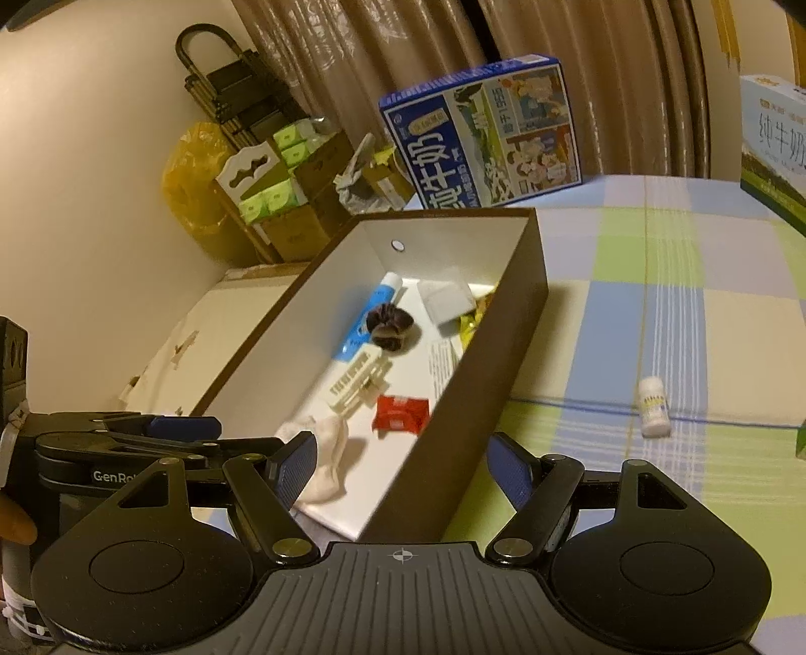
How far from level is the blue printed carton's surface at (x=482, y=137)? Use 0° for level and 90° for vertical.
89 deg
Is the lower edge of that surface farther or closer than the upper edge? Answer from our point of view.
farther
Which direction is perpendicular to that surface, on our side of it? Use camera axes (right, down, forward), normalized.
[0.04, 0.70, -0.71]
